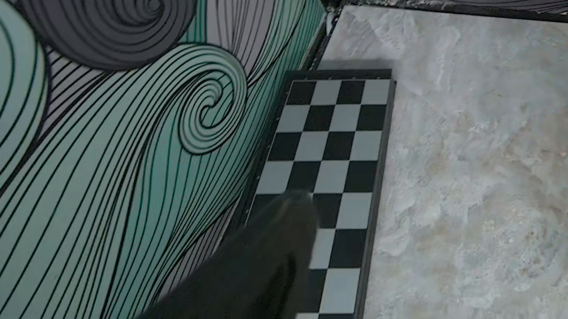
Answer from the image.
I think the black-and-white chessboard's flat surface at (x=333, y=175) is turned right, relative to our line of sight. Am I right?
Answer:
no
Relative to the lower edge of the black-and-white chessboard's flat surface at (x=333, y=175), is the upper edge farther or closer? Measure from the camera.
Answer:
farther
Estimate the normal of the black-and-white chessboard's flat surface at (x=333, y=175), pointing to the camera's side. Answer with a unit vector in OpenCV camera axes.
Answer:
[-0.41, -0.33, -0.85]
